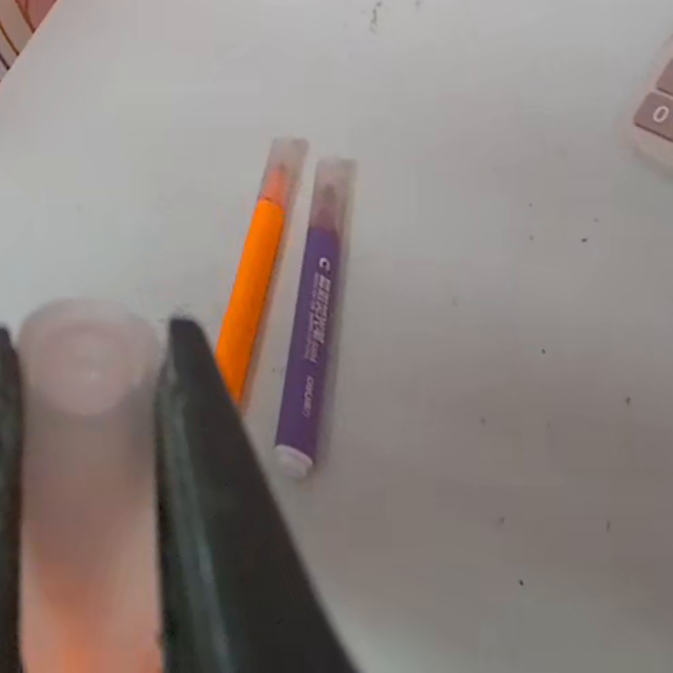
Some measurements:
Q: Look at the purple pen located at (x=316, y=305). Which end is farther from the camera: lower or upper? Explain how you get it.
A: Ends: upper (x=336, y=160); lower (x=295, y=467)
Axis, lower to upper (right, down, forward): [0.16, -0.86, 0.48]
Result: Upper.
